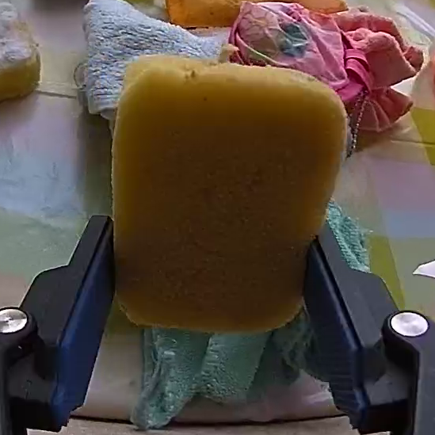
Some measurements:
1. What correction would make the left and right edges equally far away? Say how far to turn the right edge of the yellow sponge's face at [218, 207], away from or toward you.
turn it 4 deg toward me
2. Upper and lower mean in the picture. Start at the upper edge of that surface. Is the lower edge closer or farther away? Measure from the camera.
farther away
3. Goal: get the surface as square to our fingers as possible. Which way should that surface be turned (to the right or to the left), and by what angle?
turn it 1 deg left
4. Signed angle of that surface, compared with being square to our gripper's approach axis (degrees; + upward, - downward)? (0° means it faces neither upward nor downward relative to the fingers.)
-2
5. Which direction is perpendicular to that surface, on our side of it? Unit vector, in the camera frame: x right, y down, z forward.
x=0.06, y=0.51, z=-0.86
